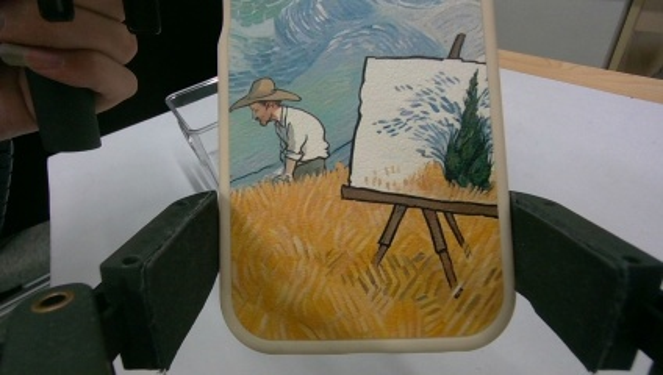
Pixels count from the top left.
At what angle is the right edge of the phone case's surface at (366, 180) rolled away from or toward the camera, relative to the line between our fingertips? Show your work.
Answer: Normal (right, down, forward): [-0.03, -0.11, -0.99]
Line between the fingertips: [1.00, 0.01, 0.01]
Result: 2° toward the camera.
